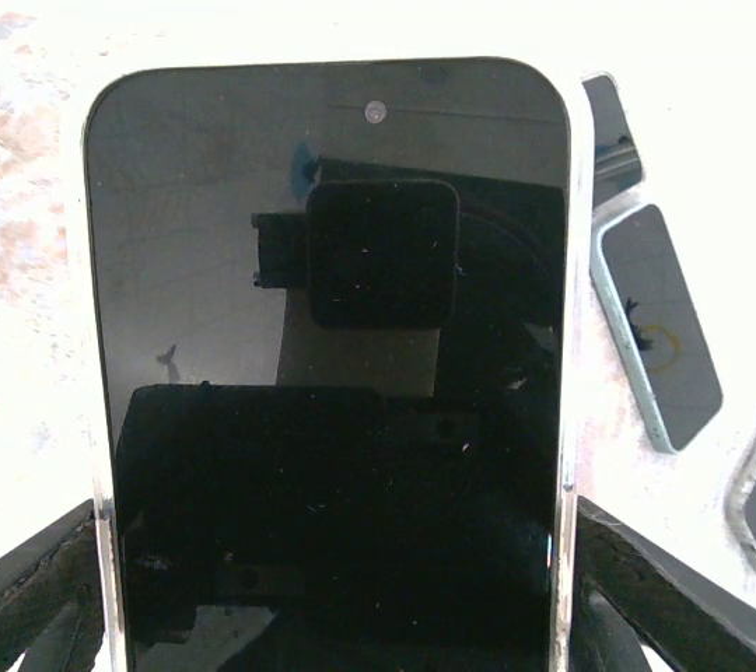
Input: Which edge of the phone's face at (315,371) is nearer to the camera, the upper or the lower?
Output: Upper
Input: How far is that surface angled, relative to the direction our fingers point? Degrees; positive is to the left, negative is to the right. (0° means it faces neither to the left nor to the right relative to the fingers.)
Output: 1
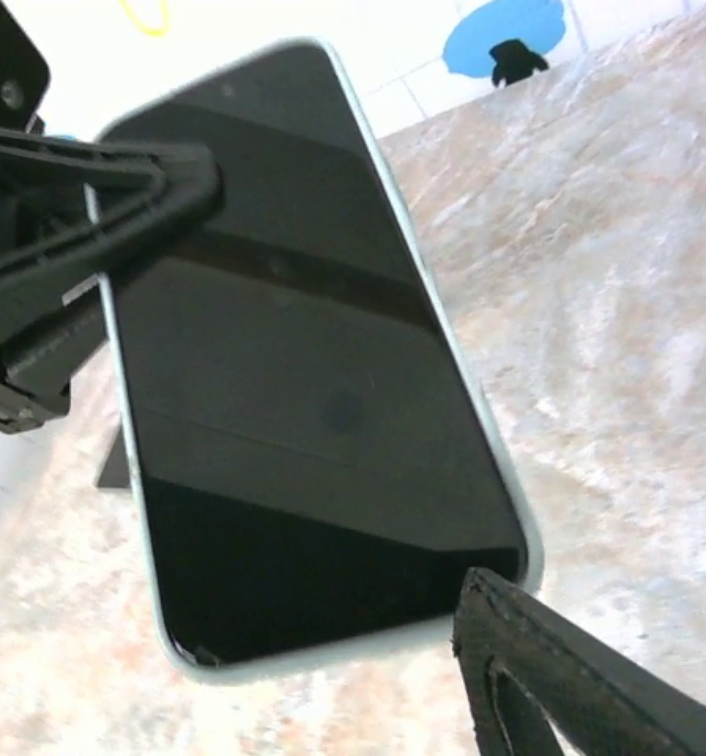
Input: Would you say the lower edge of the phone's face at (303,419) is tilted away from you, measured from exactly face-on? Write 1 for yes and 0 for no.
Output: 0
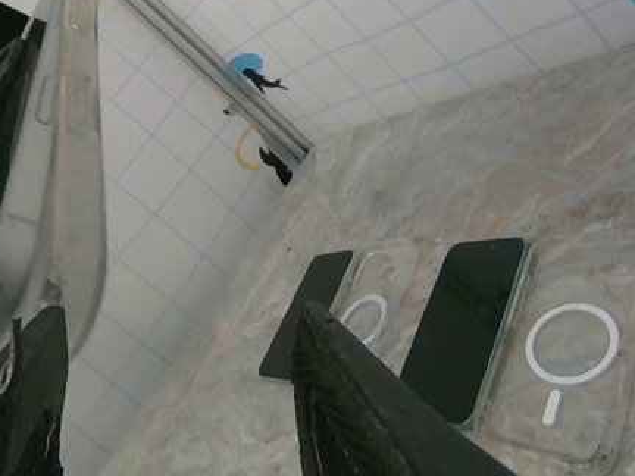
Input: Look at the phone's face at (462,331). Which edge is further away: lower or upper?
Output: Upper
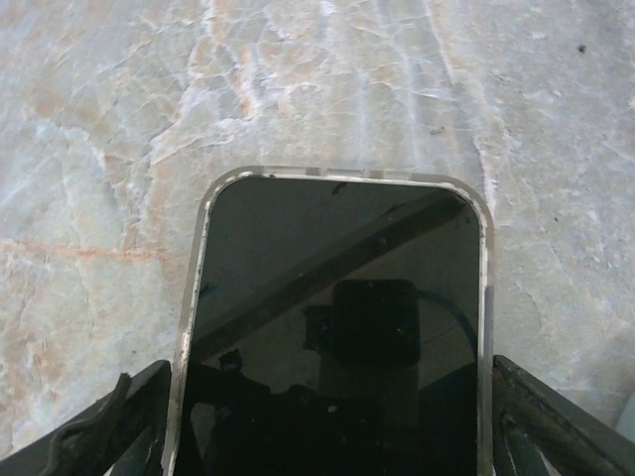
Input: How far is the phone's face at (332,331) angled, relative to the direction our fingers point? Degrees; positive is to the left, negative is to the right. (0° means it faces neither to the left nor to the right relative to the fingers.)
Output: 6
